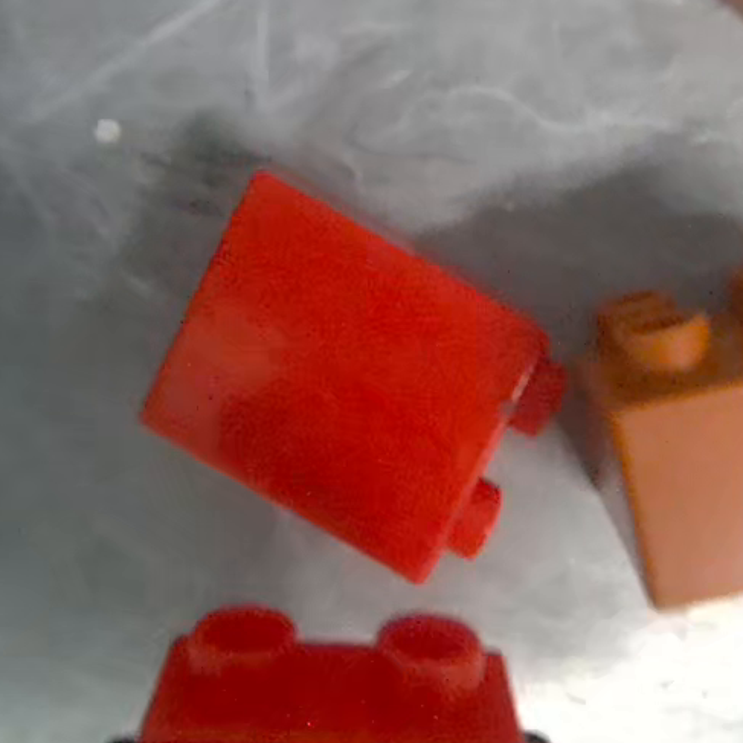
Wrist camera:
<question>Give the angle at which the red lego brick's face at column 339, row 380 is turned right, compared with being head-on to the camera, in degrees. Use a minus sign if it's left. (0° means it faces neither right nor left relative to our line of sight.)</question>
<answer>-5</answer>
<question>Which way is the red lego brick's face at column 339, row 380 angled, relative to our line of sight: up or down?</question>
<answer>down</answer>
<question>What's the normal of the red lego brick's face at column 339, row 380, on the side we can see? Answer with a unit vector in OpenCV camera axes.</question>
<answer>[-0.06, 0.16, -0.99]</answer>
